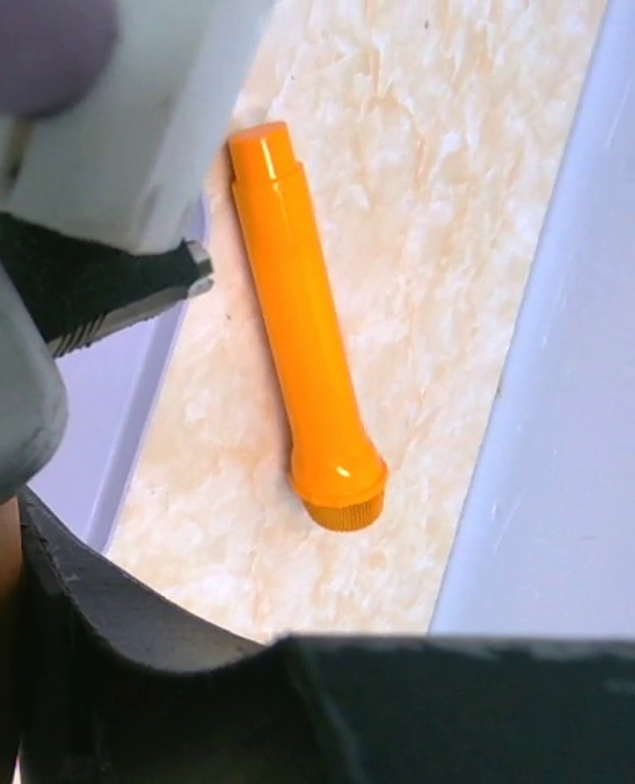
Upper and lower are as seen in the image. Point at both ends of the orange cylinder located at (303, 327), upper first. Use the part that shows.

(252, 127) and (353, 530)

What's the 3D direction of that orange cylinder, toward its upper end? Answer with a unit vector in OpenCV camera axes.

x=-0.18, y=-0.82, z=-0.54

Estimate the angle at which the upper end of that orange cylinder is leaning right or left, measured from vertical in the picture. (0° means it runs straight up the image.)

Left by 14 degrees.

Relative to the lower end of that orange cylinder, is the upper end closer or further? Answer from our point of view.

Closer.

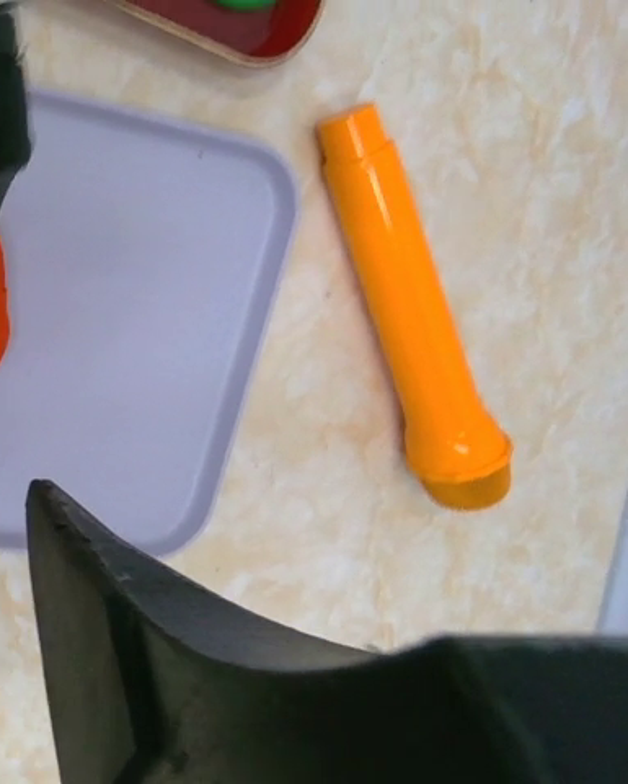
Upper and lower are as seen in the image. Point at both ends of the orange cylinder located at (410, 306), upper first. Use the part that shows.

(347, 110) and (475, 508)

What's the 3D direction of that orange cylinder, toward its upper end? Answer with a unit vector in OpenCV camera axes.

x=-0.28, y=-0.84, z=-0.47

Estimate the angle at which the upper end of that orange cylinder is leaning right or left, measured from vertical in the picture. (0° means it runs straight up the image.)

Left by 18 degrees.

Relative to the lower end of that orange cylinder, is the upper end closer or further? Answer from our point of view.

Closer.

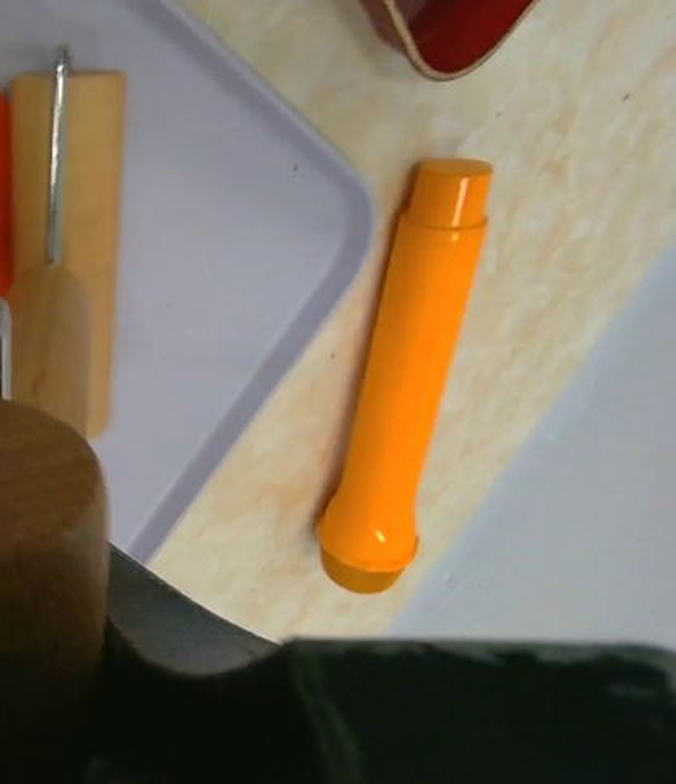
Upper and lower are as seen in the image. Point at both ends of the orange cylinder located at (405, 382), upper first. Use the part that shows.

(457, 158) and (355, 591)

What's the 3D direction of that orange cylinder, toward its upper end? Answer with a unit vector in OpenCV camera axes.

x=0.13, y=-0.83, z=-0.54

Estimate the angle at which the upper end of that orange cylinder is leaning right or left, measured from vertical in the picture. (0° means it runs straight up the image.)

Right by 13 degrees.

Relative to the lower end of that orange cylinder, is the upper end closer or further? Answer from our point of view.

Closer.

